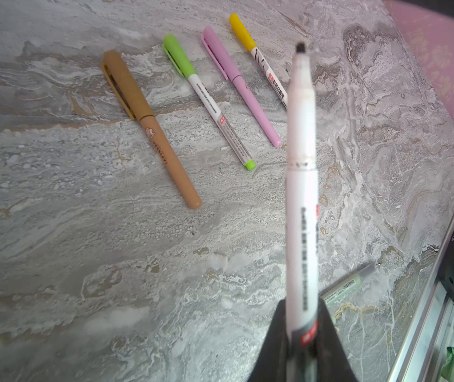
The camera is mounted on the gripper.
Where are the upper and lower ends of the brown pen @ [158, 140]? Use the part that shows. [104, 51] and [199, 207]
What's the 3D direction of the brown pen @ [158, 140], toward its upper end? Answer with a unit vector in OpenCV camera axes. x=-0.52, y=-0.85, z=0.12
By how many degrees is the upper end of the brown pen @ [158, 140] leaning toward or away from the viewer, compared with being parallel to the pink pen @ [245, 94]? 1° away from the viewer.
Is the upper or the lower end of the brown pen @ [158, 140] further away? The upper end.
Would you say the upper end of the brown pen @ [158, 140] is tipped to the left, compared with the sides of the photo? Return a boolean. True
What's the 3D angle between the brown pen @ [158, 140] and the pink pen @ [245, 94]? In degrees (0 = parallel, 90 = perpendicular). 4°.
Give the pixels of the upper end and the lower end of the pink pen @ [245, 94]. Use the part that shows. [203, 29] and [279, 145]
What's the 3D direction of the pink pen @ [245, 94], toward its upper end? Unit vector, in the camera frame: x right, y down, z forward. x=-0.57, y=-0.81, z=0.10
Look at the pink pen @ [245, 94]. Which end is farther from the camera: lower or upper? The upper end.
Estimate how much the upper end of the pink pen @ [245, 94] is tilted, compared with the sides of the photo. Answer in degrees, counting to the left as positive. 33
